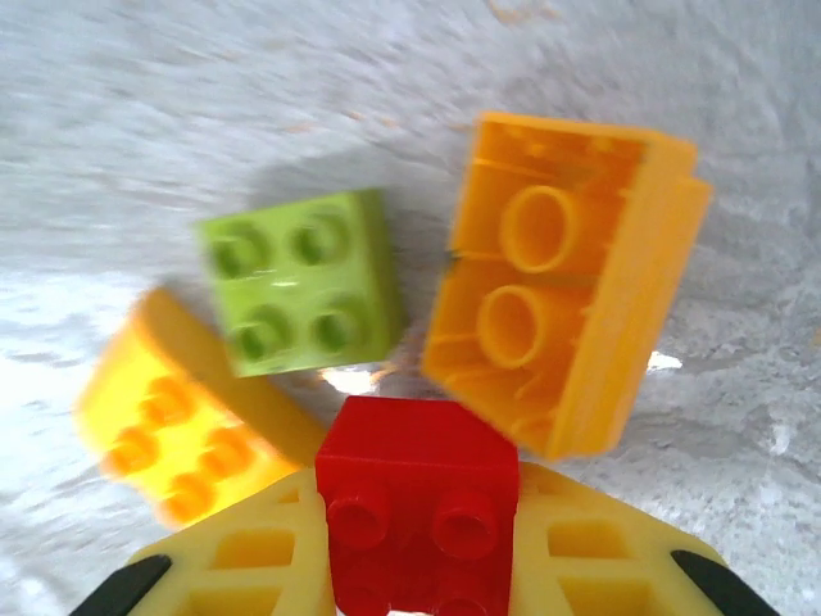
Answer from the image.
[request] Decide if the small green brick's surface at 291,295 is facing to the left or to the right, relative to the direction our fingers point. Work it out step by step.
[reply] Normal (right, down, forward): x=-0.19, y=0.24, z=-0.95
Fingers: x=0.00, y=-0.43, z=0.91
Result: Left
